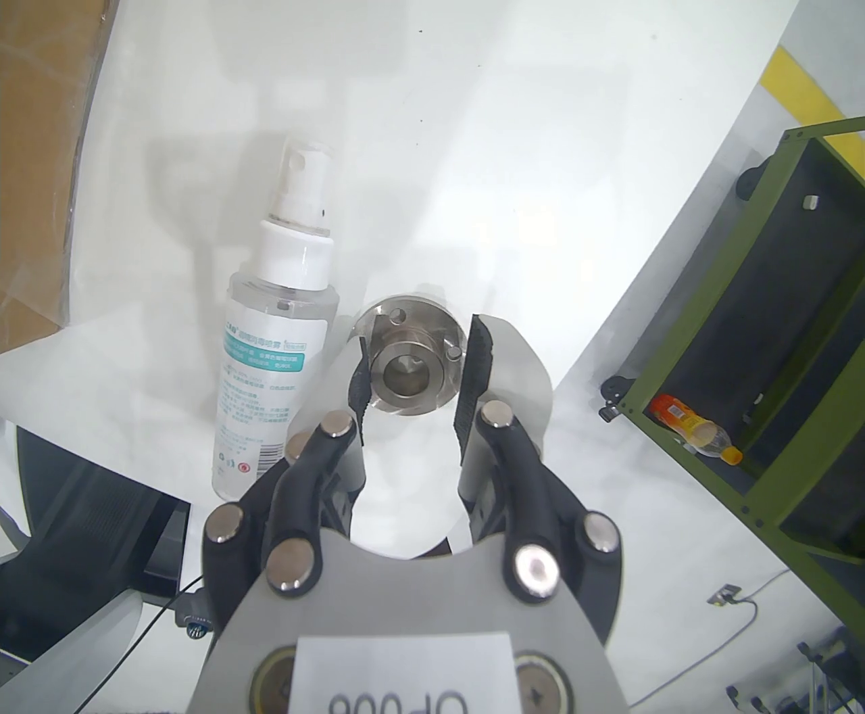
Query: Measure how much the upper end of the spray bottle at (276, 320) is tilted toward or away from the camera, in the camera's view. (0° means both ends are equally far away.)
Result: Toward by 16°.
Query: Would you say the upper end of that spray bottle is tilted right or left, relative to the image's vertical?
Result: Right.
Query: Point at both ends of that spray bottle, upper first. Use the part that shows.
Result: (314, 143) and (241, 500)
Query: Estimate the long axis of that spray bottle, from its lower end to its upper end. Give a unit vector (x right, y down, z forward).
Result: (0.29, -0.93, -0.22)
